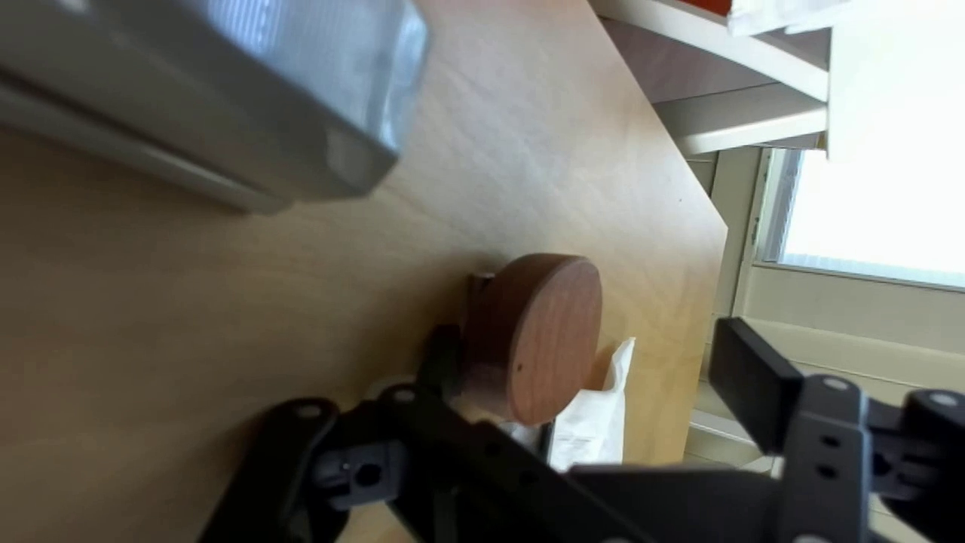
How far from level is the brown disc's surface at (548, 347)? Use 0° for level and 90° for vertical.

1 degree

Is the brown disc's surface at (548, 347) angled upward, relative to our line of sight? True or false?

False

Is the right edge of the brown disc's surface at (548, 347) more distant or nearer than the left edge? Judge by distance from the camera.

More distant

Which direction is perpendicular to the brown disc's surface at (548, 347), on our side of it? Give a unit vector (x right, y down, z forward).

[0.83, 0.17, -0.53]

